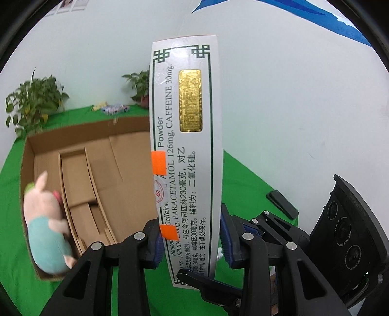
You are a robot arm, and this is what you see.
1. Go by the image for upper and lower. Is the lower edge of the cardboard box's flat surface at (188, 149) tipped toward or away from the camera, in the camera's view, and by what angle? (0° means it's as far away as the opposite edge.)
5° away
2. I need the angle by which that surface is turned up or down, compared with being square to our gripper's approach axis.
2° up
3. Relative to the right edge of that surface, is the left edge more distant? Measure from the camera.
yes
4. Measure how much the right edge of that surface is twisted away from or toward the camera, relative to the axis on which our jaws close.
6° toward
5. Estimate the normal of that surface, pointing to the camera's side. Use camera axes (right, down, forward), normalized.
(-0.10, 0.15, -0.98)
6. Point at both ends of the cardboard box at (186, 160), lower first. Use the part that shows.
(194, 287) and (183, 35)
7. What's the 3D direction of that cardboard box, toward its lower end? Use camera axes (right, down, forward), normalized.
(0.03, 0.99, 0.14)
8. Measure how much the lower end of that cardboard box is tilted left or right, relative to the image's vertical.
2° right
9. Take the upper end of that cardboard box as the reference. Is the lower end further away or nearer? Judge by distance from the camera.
further away
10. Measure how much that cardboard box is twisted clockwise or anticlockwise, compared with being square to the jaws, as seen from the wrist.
2° anticlockwise
